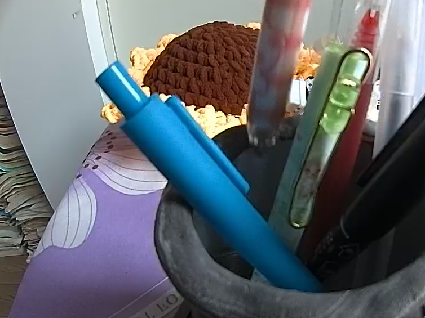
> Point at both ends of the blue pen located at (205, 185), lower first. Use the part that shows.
(311, 297) and (107, 68)
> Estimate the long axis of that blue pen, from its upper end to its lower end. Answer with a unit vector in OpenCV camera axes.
(0.62, 0.73, 0.27)
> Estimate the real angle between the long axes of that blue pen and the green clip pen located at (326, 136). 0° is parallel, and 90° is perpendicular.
52°
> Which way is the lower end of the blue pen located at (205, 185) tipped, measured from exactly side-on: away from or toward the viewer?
away from the viewer
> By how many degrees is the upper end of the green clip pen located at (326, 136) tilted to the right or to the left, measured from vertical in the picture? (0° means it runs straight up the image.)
21° to the right
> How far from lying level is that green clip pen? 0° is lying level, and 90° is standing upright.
64°
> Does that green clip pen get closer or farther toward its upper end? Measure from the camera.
closer
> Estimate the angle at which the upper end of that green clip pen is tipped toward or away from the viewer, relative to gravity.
19° away from the viewer
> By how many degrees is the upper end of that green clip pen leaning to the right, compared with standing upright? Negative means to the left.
19
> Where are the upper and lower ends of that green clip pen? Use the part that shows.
(361, 47) and (292, 226)
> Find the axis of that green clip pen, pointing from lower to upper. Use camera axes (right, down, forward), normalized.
(0.24, -0.91, -0.33)
